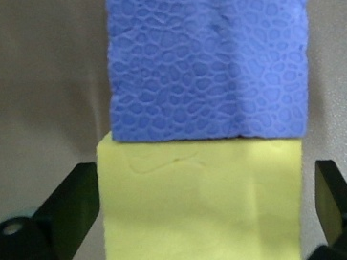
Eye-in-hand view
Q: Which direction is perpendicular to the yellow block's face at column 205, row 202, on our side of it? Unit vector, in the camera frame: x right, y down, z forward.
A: [-0.16, 0.33, -0.93]
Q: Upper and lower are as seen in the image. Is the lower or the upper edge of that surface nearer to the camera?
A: upper
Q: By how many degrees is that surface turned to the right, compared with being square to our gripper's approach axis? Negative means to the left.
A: -1
